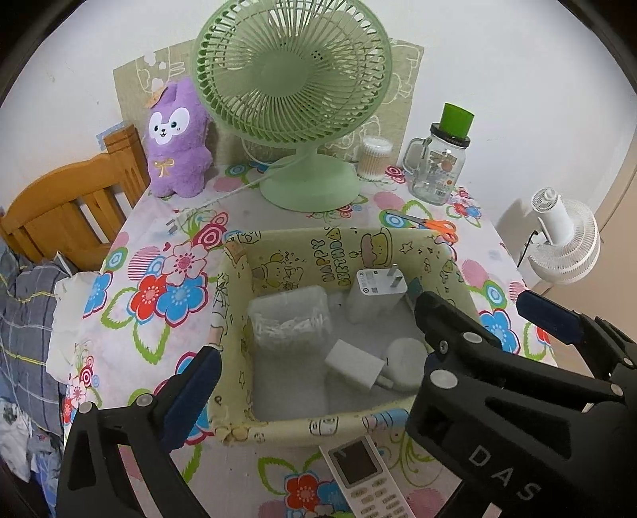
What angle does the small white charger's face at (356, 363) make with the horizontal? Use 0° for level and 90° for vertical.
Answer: 12°
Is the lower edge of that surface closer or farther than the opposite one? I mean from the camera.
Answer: closer
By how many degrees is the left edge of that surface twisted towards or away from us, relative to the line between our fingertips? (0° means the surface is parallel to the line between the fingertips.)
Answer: 9° away
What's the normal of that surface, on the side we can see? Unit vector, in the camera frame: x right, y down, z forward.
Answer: [-0.15, -0.66, -0.73]
